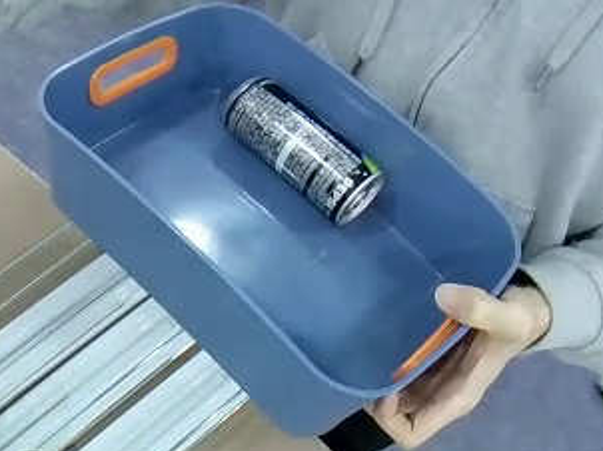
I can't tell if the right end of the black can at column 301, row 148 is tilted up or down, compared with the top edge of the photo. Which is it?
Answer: Down.
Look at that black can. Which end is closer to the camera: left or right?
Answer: The right end.
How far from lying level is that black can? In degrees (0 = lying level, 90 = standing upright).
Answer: 0°.
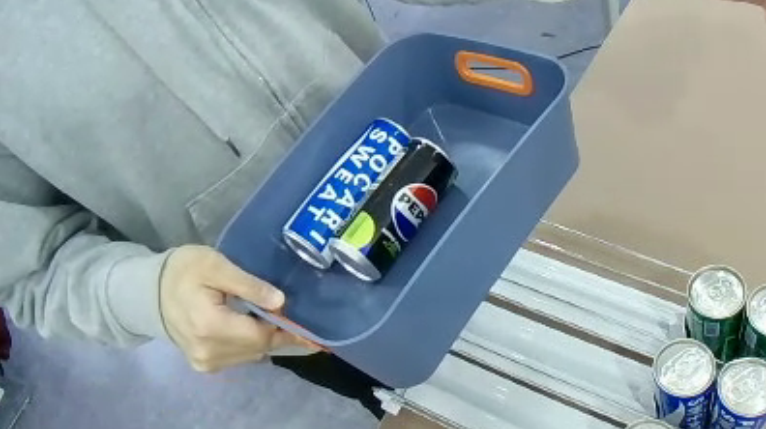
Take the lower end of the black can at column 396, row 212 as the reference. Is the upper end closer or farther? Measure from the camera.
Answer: Farther.
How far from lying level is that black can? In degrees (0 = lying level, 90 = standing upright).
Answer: 1°.
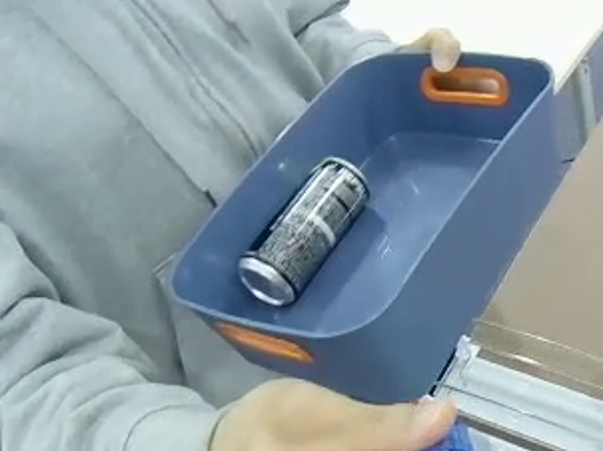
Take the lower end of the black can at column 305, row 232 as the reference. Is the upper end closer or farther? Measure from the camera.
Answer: Farther.
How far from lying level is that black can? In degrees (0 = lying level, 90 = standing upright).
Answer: 1°.
